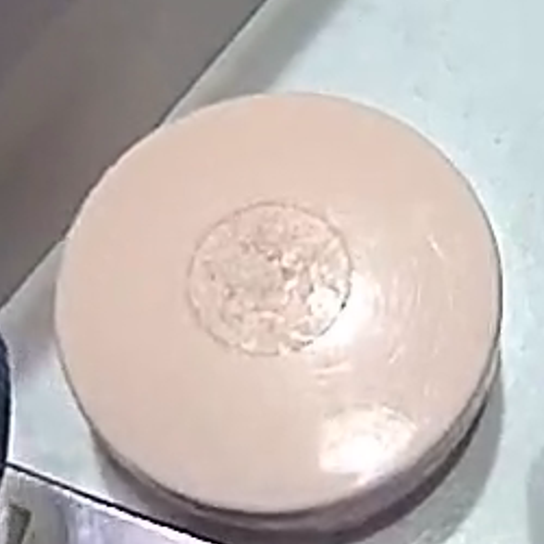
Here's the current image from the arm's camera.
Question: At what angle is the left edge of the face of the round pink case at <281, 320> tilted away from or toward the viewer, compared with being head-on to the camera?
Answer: 4 deg away

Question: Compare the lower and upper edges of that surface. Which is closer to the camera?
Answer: lower

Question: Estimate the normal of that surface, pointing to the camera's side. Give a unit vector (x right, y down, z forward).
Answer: x=-0.08, y=-0.34, z=-0.94

